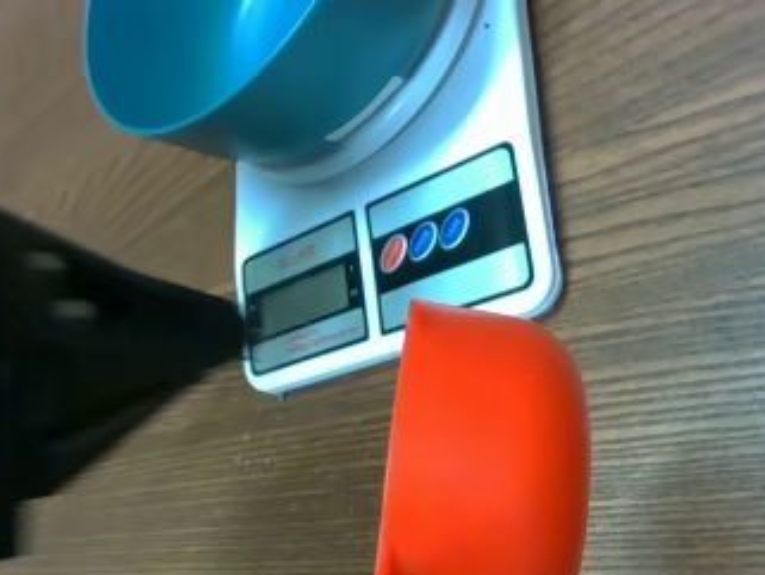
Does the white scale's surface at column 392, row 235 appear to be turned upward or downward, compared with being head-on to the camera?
up
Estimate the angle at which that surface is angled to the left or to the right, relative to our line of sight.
38 degrees left
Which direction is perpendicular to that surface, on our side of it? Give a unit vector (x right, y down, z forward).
x=-0.60, y=-0.21, z=-0.77
